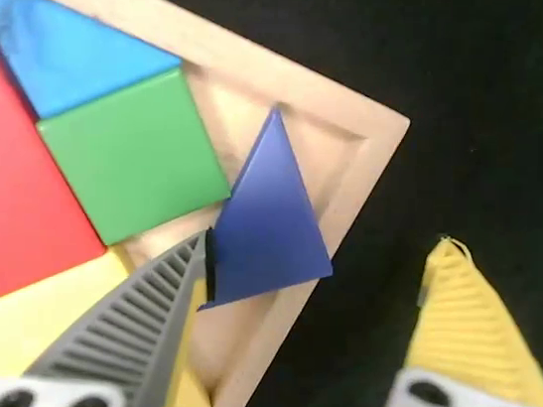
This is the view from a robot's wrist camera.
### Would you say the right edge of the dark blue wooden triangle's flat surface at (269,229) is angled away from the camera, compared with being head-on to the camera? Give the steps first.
Normal (right, down, forward): (0.16, 0.42, -0.90)
Result: yes

